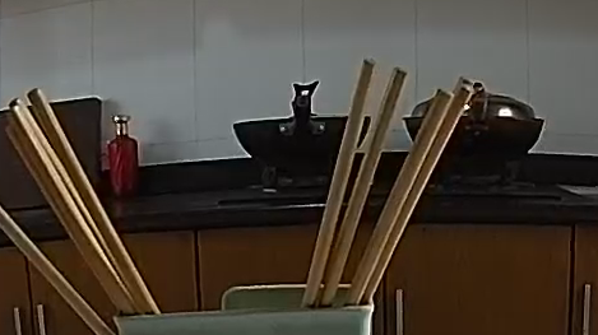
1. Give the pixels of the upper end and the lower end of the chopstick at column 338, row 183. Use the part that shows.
column 370, row 60 and column 308, row 307
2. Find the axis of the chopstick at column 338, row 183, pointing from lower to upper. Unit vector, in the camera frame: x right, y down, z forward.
(0.19, -0.90, -0.40)
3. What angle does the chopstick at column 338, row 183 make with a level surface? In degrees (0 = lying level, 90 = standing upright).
63°
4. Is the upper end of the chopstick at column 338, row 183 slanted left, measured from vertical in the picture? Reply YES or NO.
NO
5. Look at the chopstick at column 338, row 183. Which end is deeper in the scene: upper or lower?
Lower
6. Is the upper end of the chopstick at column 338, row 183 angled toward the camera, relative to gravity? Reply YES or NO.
YES
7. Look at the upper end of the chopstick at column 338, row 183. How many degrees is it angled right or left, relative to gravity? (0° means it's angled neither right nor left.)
Right by 14°
